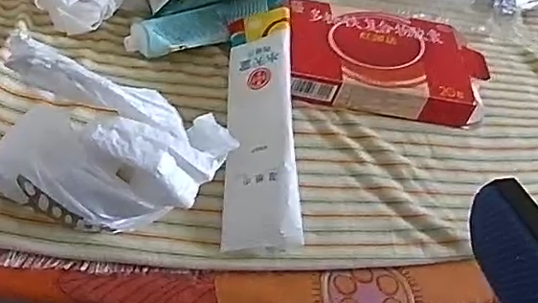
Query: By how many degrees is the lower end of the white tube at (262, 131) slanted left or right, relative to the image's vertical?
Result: 1 degree right
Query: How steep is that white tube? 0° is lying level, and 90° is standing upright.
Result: 8 degrees
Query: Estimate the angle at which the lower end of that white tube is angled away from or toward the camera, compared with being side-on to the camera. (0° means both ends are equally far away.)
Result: 32 degrees toward the camera
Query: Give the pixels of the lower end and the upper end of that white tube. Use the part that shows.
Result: (264, 254) and (260, 8)
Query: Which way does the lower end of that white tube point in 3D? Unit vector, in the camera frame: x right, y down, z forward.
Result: (0.02, 0.88, -0.48)
